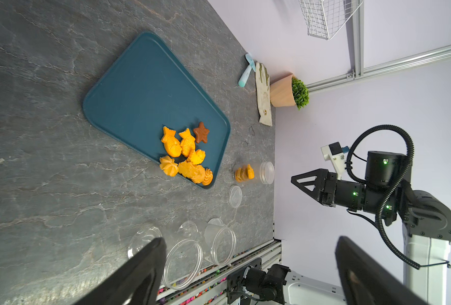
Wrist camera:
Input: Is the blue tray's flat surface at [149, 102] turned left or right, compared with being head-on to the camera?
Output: Right
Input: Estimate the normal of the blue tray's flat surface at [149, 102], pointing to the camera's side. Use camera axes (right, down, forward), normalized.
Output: [0.77, -0.07, -0.64]
